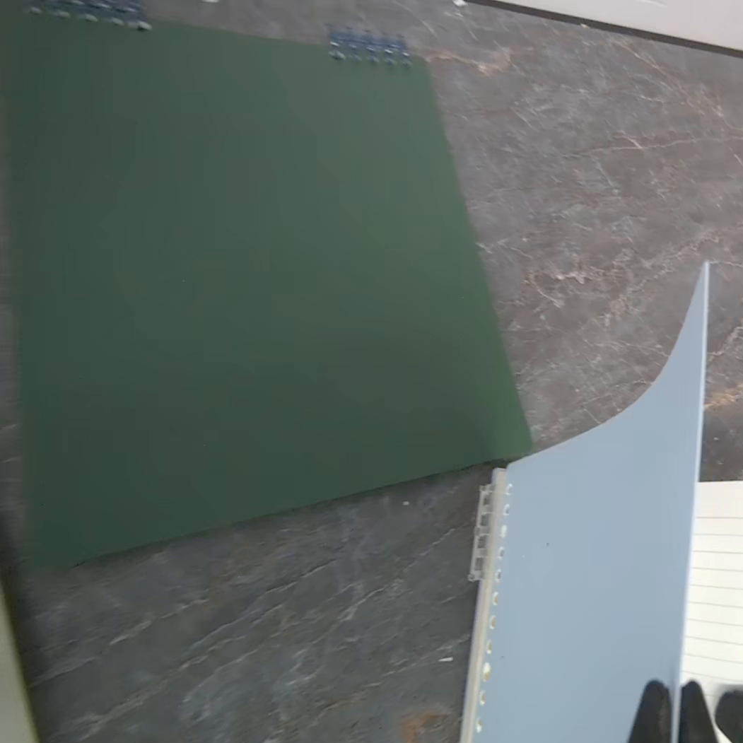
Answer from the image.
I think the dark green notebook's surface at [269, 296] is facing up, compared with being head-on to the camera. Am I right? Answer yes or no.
yes
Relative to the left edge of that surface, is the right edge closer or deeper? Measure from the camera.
closer
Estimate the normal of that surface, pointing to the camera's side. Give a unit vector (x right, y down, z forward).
(-0.10, -0.42, -0.90)
